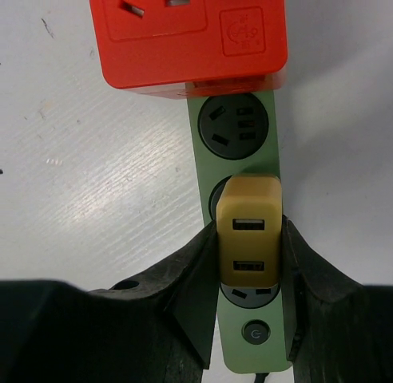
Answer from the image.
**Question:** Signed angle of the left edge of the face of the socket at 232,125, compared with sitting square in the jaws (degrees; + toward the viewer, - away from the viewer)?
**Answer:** 0

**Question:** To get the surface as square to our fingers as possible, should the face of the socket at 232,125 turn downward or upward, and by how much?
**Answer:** turn it 35 degrees down

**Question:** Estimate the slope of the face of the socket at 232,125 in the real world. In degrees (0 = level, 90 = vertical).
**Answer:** 2 degrees

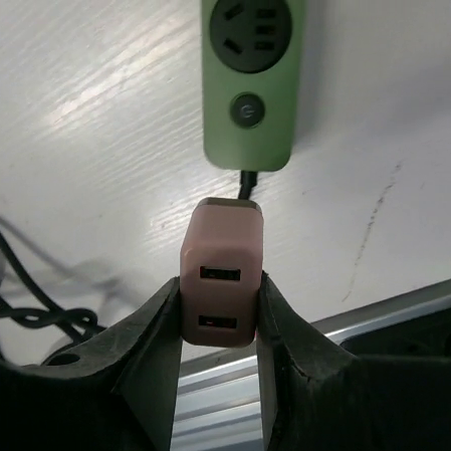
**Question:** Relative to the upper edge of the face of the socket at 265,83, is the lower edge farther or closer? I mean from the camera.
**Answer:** farther

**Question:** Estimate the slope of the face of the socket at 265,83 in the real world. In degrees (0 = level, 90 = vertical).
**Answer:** 3 degrees

